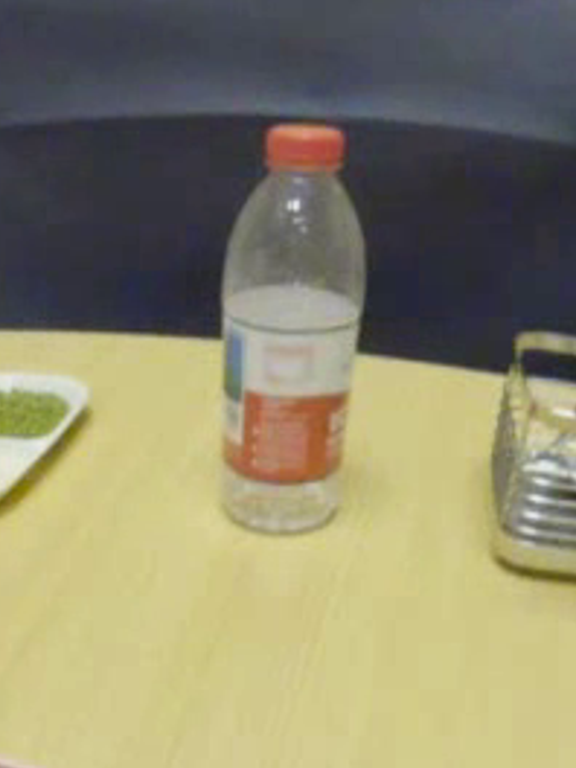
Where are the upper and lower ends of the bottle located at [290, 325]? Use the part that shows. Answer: [305, 125] and [276, 531]
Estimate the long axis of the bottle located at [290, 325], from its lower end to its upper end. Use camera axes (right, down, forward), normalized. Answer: (0.05, -0.94, -0.34)
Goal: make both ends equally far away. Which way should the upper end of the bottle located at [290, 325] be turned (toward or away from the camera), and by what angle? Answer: turn it away from the camera by 17°
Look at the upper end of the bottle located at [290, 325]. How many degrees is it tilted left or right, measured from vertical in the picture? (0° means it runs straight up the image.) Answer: right by 4°
